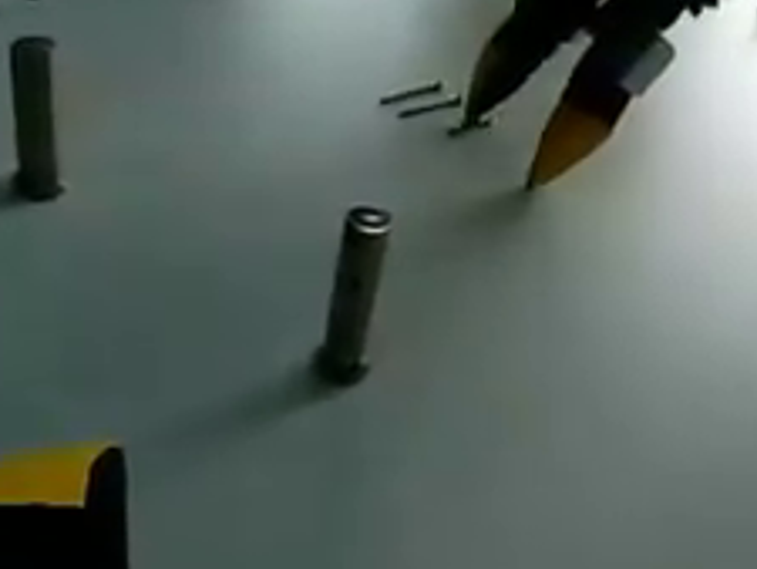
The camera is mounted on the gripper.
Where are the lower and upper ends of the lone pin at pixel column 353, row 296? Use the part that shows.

column 336, row 386 and column 372, row 206

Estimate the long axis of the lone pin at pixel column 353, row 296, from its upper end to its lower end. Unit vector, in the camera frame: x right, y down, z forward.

(-0.17, 0.73, 0.66)

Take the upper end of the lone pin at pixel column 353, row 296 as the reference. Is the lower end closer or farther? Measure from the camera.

farther

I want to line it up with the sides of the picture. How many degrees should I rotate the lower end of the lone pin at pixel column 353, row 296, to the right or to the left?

turn it right by 11°

